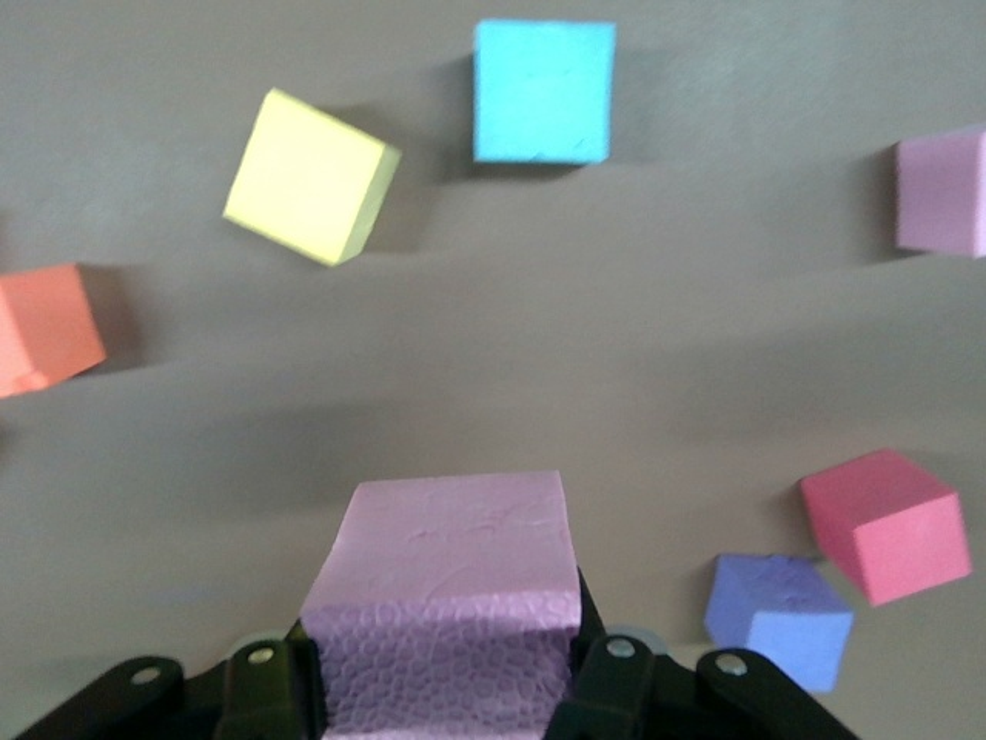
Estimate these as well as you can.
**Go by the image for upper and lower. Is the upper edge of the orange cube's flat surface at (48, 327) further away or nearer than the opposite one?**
Further away

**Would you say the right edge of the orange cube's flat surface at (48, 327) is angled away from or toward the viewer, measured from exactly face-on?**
Away

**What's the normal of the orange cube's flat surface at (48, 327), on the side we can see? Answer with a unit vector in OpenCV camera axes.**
[0.99, -0.14, -0.02]

